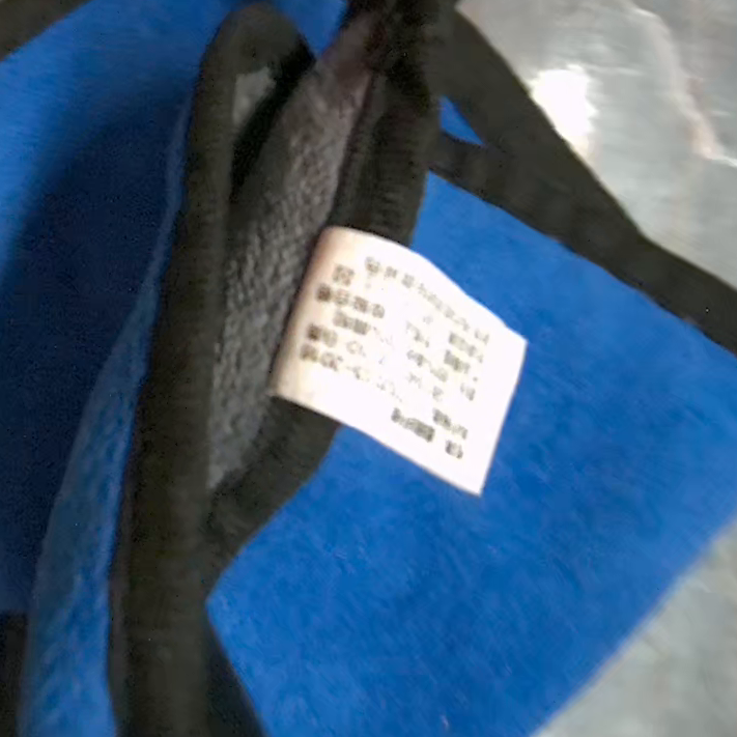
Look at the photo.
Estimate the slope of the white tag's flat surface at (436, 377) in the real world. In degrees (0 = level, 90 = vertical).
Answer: 31 deg
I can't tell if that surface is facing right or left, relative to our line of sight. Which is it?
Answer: Right
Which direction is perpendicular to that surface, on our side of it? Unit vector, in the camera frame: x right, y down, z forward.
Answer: (0.74, 0.08, -0.67)
